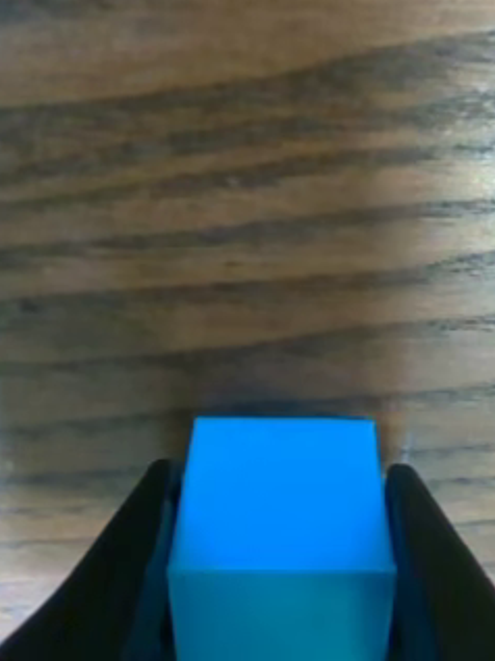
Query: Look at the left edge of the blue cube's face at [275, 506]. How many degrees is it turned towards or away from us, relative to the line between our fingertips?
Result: Away by 1 degree
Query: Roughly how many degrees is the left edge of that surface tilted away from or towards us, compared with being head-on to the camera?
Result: 0 degrees
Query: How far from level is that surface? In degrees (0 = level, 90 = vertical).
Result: 88 degrees
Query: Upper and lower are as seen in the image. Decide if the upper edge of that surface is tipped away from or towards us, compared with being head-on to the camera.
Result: Away
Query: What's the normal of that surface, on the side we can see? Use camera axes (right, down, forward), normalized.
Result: (-0.03, -0.83, -0.55)
